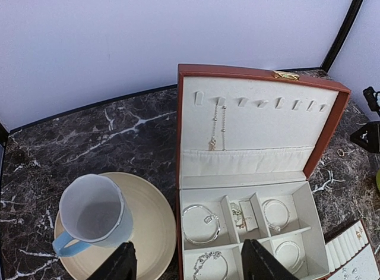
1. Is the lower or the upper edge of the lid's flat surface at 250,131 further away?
lower
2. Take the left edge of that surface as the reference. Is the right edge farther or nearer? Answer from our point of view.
farther
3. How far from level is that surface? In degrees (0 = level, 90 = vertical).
74 degrees
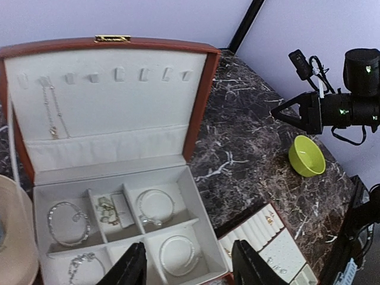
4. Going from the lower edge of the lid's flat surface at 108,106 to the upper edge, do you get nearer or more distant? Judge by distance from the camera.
nearer
